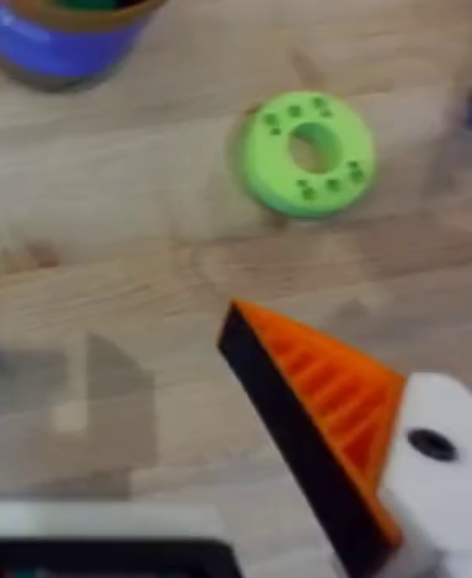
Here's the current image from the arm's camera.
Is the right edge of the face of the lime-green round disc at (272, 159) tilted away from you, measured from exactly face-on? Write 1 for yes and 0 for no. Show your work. Normal (right, down, forward): x=0.46, y=-0.20, z=-0.87
Result: 1
